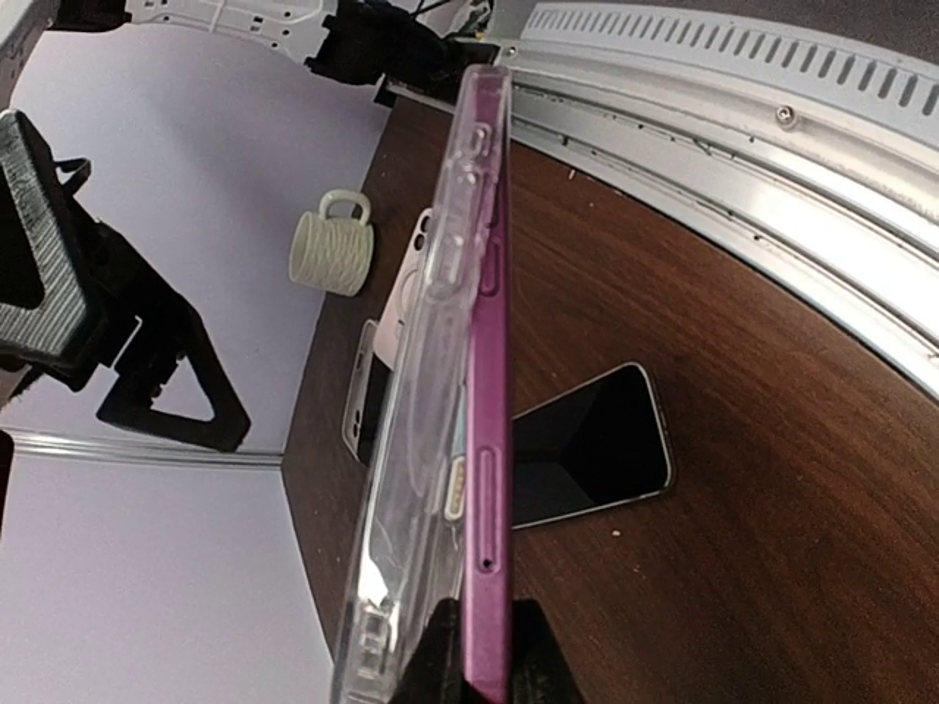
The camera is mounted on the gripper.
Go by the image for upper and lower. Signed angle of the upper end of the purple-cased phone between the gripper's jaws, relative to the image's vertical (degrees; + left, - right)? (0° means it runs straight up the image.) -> -1
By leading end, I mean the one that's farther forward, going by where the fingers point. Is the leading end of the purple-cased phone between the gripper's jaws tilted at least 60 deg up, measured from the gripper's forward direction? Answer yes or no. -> no
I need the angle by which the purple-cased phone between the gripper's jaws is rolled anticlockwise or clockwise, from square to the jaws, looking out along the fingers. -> 2 deg clockwise
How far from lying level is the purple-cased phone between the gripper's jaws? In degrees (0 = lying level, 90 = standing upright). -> 7 deg
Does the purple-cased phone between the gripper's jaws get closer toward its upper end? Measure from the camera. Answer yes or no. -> no
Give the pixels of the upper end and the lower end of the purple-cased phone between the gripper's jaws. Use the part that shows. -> (496,137) and (483,703)
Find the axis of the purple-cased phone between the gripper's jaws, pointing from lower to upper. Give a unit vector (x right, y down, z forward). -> (0.04, -0.93, 0.36)
